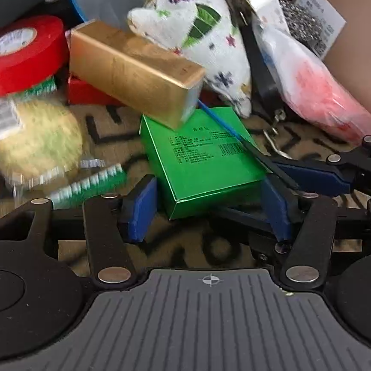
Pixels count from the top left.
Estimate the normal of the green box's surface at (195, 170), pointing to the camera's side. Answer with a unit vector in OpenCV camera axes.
(0.03, -0.44, -0.90)
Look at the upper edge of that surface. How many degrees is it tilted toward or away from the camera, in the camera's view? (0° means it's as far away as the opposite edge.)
29° away
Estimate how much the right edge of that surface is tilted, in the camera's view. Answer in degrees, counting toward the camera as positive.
-3
